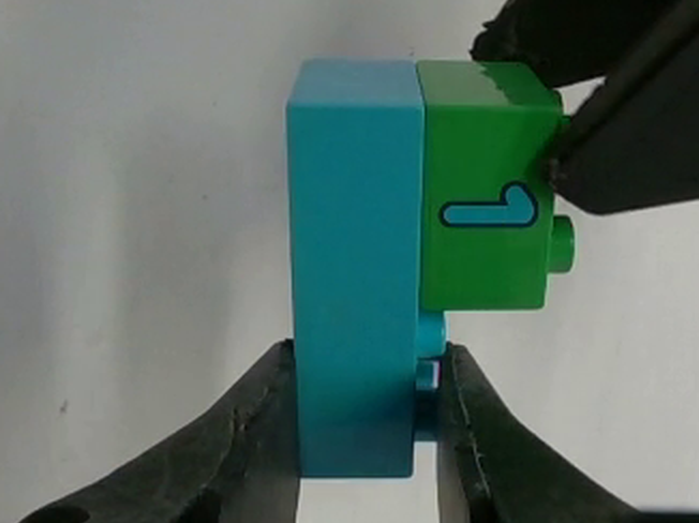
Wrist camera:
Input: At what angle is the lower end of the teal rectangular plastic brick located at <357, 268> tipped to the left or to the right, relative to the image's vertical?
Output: 0°
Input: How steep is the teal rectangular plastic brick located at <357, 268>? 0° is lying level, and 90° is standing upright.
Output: 4°
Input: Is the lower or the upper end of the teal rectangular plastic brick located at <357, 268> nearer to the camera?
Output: The upper end
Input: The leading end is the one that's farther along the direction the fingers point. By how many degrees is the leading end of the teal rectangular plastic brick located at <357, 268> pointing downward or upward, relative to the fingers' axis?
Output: Upward by 64°
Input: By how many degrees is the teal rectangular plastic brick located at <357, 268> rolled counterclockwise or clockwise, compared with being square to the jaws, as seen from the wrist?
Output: Clockwise by 1°
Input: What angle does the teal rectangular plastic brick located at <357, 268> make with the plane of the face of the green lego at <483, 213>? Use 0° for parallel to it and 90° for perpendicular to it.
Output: 1°
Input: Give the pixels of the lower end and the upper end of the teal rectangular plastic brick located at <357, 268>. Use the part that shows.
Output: <358, 476> and <356, 61>
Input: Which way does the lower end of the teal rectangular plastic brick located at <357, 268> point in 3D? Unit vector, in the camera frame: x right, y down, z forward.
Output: x=0.01, y=0.91, z=0.41
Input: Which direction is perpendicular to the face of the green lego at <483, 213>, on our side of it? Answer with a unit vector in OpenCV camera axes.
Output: x=0.02, y=0.39, z=-0.92
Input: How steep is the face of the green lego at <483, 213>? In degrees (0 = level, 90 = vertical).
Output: 39°
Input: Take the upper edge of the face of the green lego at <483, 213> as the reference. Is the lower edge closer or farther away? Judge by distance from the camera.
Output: Farther away
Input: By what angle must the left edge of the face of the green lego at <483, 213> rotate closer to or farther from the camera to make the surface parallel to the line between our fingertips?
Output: Turn it farther from the camera by 5°
